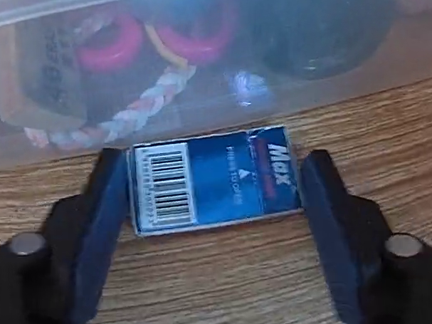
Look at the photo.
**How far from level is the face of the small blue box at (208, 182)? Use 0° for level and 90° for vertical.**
6°

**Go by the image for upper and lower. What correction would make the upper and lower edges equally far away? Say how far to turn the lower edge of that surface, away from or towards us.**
Turn it 12° away from us

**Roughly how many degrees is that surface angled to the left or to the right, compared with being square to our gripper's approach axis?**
3° to the right

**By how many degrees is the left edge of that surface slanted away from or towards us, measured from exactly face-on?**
2° towards us

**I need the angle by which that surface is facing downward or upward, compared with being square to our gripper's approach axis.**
45° upward

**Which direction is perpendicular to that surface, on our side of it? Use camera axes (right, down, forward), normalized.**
x=0.05, y=-0.26, z=-0.96

